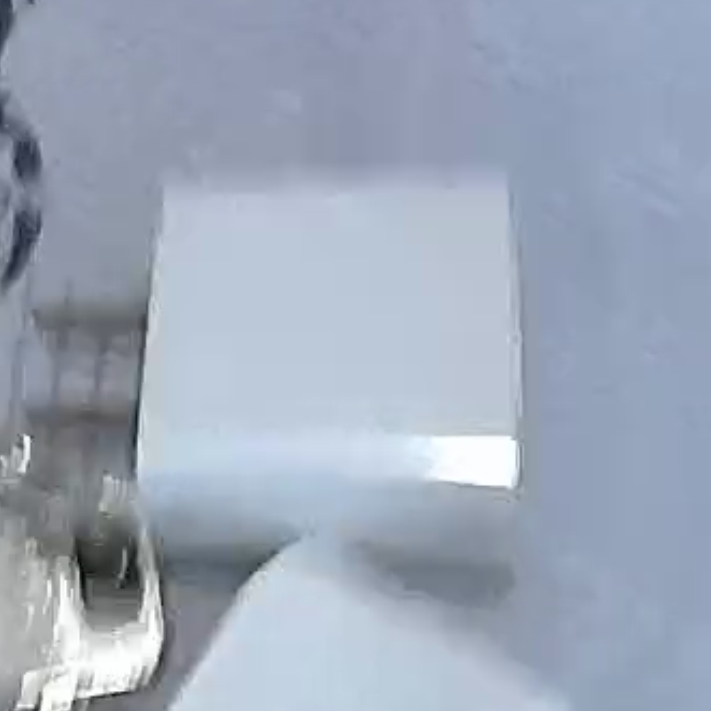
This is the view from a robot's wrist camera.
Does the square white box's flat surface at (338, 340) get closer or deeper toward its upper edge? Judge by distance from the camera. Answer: Deeper
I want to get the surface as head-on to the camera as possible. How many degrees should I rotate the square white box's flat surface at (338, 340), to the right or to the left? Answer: Turn it right by 3°
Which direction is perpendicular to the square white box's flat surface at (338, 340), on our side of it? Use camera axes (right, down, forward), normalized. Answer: x=-0.03, y=-0.49, z=-0.87
